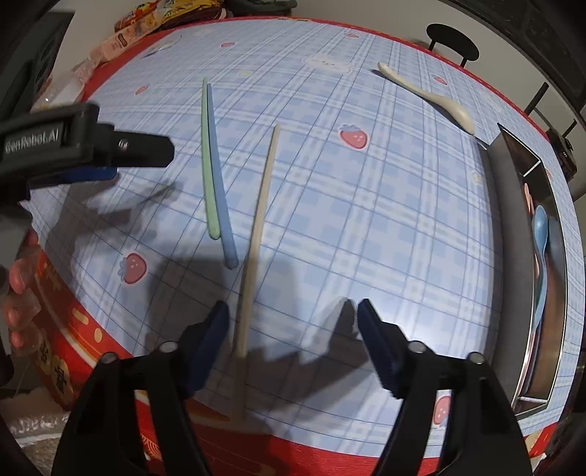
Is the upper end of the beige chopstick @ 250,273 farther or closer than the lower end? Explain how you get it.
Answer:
Ends: upper 277,123; lower 235,422
Axis, lower to upper (right, down, forward): (0.10, -0.94, 0.34)
Result: farther
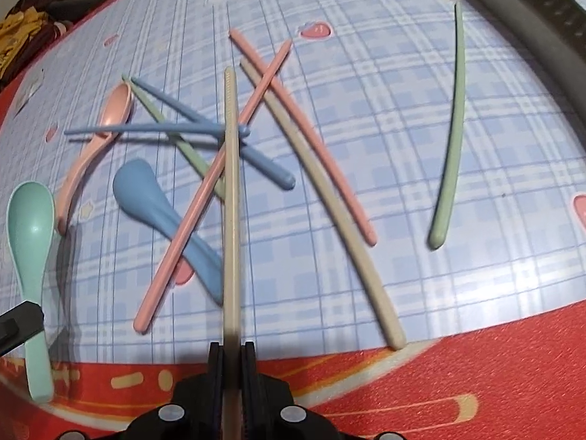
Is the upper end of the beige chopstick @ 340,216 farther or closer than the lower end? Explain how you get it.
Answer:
Ends: upper 265,92; lower 399,349
Axis, lower to upper (right, down, forward): (-0.37, -0.81, 0.45)
Result: farther
